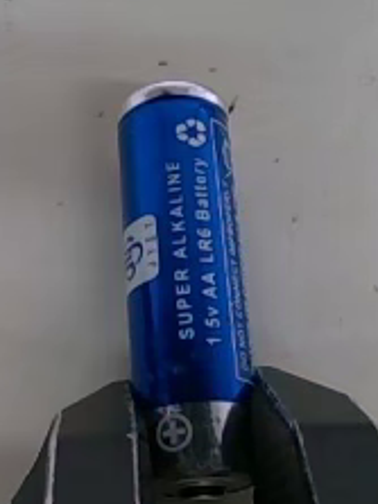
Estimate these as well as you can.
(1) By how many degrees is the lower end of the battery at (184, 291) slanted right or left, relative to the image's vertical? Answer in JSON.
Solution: {"direction": "right", "degrees": 3}
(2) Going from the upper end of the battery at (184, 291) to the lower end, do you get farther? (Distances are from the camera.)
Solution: no
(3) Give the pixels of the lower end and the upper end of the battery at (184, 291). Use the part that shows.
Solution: (196, 496) and (171, 81)
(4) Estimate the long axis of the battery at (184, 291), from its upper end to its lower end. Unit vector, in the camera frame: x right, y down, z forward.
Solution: [0.06, 0.90, -0.44]
